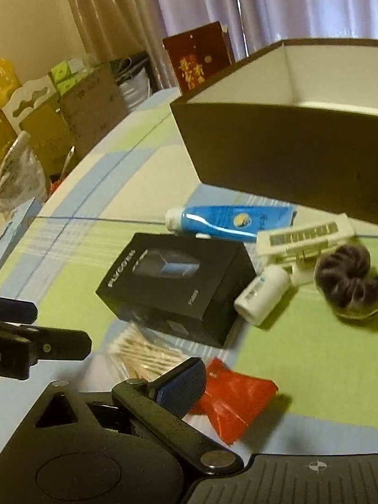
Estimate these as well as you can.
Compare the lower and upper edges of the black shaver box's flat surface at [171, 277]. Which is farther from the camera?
upper
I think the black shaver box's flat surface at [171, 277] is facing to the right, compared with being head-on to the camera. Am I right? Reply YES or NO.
NO
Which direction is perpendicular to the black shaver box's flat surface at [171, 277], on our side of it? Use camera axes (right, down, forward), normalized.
(-0.39, -0.67, -0.63)
